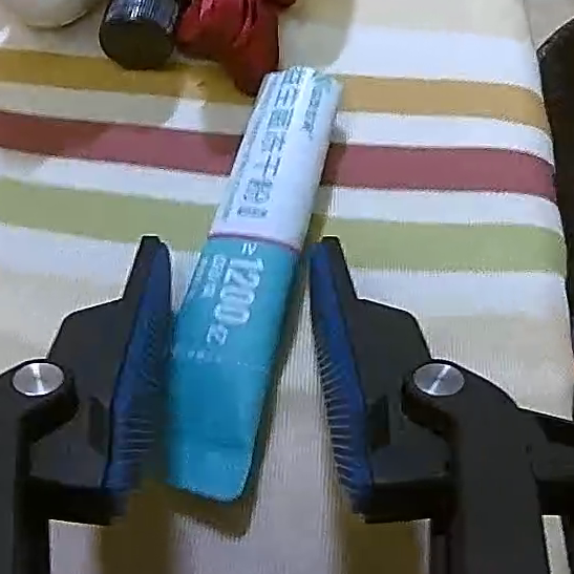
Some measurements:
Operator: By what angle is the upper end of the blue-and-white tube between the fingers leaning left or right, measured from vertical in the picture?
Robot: right by 15 degrees
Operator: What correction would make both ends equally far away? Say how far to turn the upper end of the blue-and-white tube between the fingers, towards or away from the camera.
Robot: turn it towards the camera by 21 degrees
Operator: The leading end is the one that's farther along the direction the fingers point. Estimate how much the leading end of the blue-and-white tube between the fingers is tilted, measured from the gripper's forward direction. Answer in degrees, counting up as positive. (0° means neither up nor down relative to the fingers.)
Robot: 40
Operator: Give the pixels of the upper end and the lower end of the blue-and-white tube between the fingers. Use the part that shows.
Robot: (303, 66) and (189, 493)
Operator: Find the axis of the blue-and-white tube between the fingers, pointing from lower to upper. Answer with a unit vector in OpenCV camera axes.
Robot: [0.21, -0.92, 0.32]
